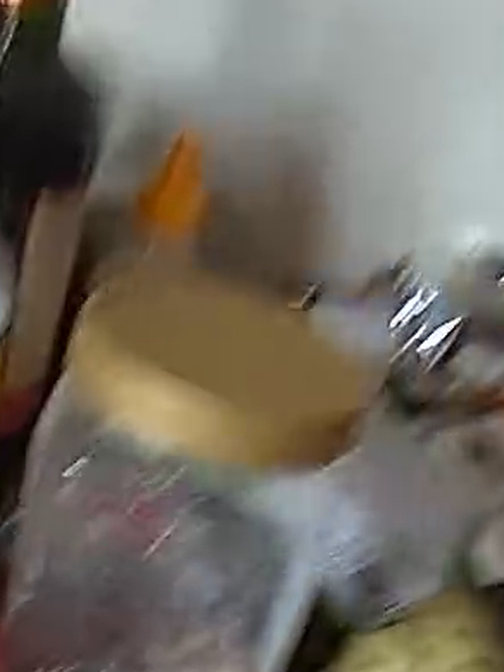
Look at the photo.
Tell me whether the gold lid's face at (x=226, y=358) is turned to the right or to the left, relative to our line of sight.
right
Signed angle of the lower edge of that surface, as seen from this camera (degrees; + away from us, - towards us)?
-59
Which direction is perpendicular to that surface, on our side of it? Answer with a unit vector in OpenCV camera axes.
[0.31, -0.83, -0.47]
